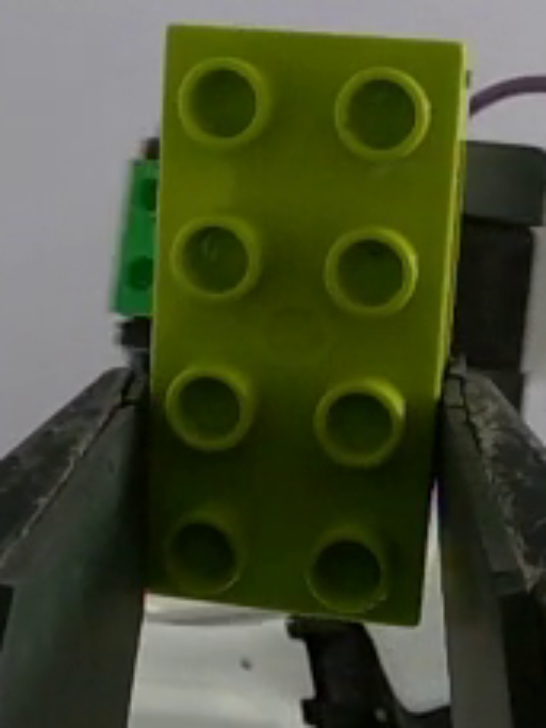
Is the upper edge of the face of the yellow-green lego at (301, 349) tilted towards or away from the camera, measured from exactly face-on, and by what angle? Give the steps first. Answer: Normal (right, down, forward): (-0.15, 0.13, -0.98)
Result: Towards by 7°
